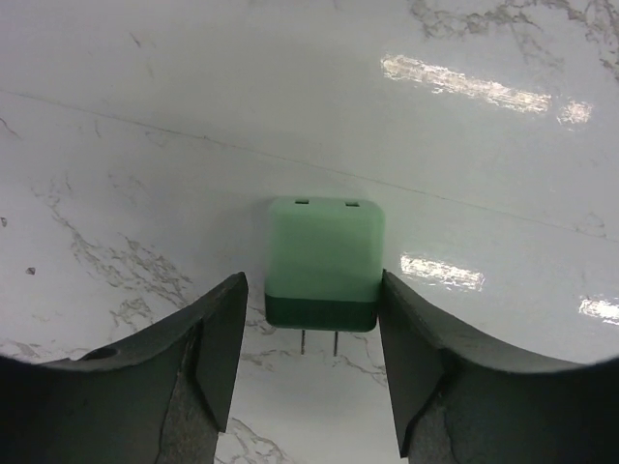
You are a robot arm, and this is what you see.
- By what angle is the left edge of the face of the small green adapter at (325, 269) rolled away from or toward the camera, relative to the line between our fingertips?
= Away from the camera by 2°.
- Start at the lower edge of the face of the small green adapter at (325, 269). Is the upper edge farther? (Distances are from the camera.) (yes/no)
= No.
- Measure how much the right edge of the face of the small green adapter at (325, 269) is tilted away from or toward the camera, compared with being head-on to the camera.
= Toward the camera by 1°.
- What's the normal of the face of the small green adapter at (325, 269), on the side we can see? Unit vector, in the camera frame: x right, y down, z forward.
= [-0.06, 0.21, -0.98]
